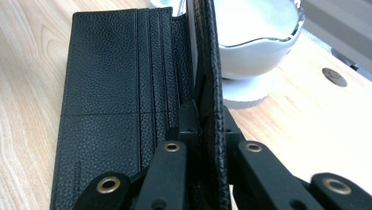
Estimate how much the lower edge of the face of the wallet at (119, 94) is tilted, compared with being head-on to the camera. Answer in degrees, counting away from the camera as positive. -22
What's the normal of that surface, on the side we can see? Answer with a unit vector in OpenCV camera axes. x=0.07, y=-0.31, z=-0.95
